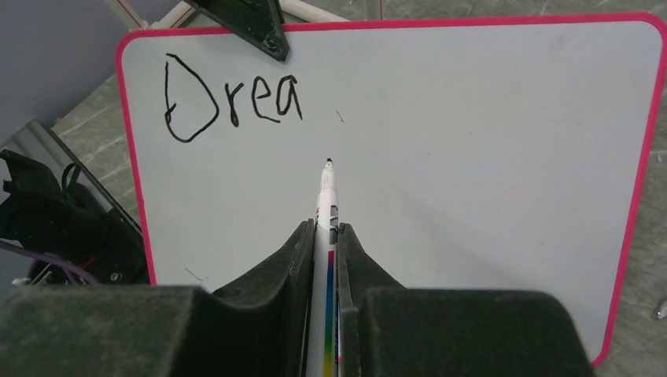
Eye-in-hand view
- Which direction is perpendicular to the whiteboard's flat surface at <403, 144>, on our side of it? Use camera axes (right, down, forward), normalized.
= [-0.10, 0.26, -0.96]
